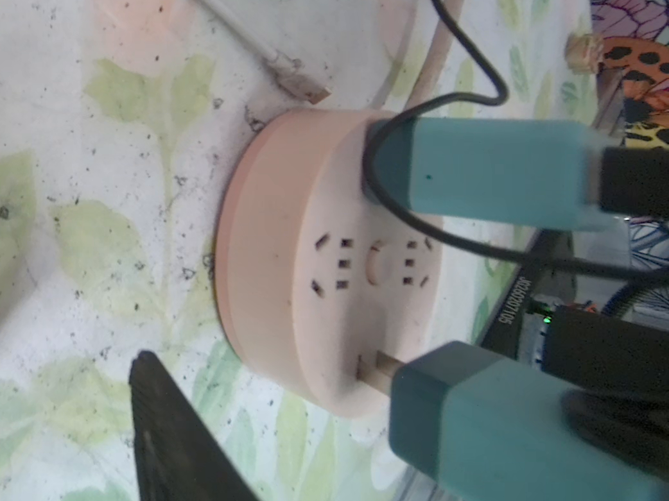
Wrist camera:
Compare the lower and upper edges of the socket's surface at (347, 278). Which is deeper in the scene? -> lower
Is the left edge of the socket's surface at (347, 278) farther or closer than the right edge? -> closer
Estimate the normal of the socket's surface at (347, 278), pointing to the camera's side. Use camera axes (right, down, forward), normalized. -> (0.86, 0.20, -0.48)
